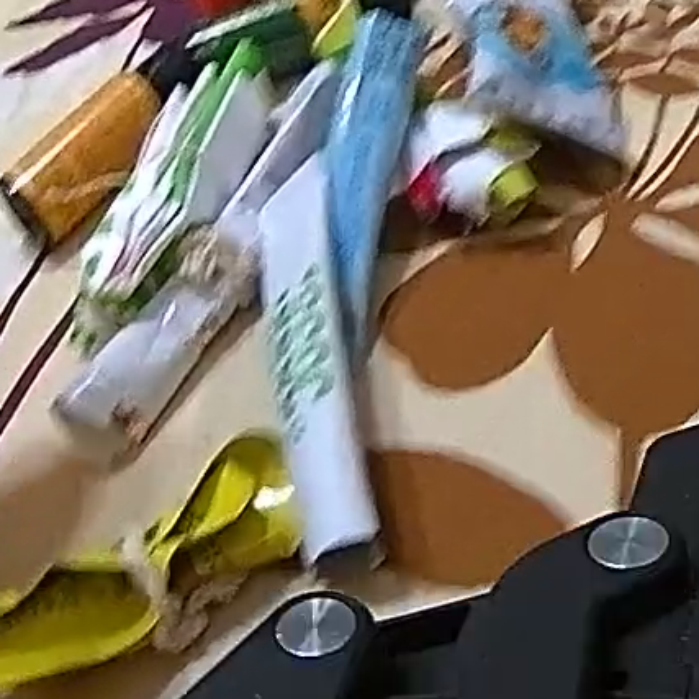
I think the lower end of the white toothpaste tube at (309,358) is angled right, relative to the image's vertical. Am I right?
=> yep
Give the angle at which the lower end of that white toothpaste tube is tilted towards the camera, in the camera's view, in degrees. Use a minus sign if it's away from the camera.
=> 42
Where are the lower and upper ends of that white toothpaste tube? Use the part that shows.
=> (346,558) and (287,154)
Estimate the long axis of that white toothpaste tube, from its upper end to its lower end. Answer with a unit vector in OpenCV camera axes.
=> [0.12, 0.75, -0.65]
